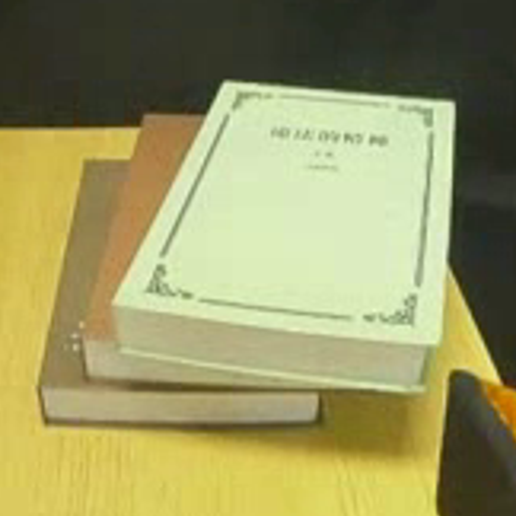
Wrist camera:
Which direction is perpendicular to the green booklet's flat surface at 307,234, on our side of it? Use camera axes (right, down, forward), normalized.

(-0.06, -0.68, -0.73)

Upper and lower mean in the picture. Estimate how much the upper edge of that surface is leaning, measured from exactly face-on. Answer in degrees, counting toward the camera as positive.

-45

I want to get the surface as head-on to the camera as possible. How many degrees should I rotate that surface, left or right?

Turn it 3° right

